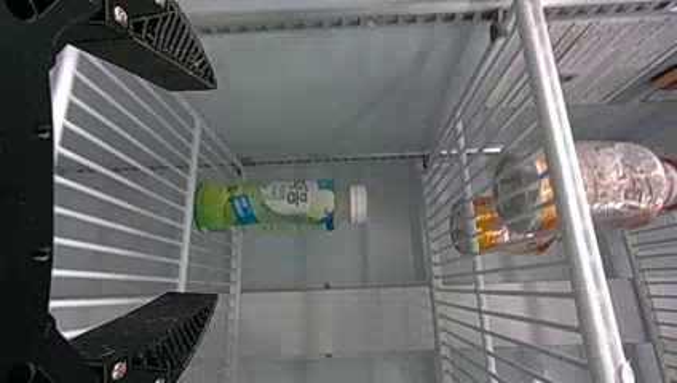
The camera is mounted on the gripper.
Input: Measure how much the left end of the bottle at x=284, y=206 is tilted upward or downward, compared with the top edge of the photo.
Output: 1° downward
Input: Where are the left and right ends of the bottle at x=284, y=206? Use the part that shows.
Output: x=195, y=208 and x=366, y=204
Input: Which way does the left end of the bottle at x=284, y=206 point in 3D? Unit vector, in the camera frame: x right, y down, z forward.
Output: x=-1.00, y=0.02, z=0.00
